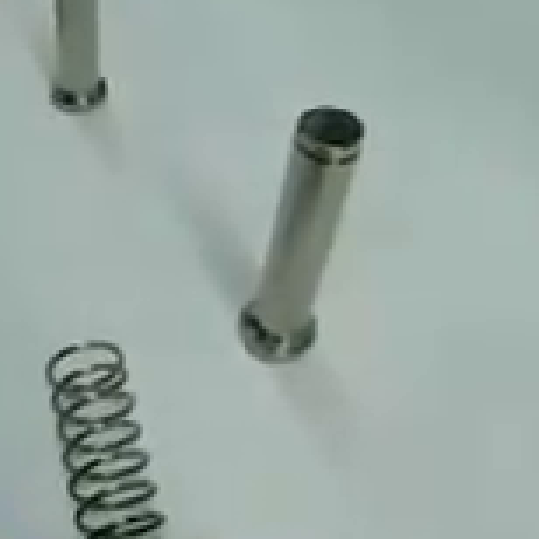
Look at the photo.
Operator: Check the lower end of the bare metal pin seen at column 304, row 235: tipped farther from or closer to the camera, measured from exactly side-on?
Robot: Farther from the camera
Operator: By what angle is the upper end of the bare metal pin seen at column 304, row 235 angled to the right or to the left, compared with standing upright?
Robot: 0 deg
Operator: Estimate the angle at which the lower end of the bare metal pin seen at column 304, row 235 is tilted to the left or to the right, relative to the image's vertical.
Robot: 15 deg to the left
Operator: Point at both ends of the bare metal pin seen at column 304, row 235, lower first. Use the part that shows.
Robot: column 268, row 361 and column 336, row 107
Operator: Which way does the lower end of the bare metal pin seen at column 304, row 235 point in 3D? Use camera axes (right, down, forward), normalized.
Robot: x=-0.15, y=0.64, z=0.75
